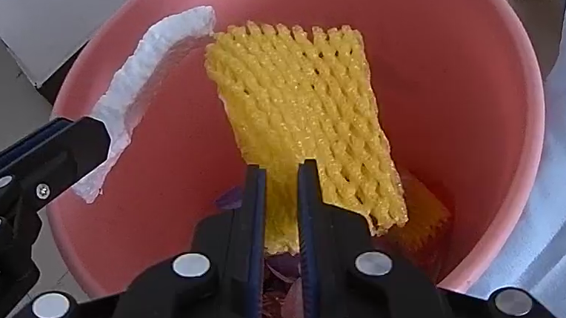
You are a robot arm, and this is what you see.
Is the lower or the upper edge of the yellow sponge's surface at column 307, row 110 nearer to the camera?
The lower edge

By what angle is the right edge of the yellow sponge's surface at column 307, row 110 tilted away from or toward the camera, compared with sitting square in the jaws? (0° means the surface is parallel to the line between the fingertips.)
14° away from the camera

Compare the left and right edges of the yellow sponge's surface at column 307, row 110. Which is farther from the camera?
The right edge

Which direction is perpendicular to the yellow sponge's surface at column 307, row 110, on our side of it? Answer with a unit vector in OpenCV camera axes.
(0.26, -0.35, -0.90)

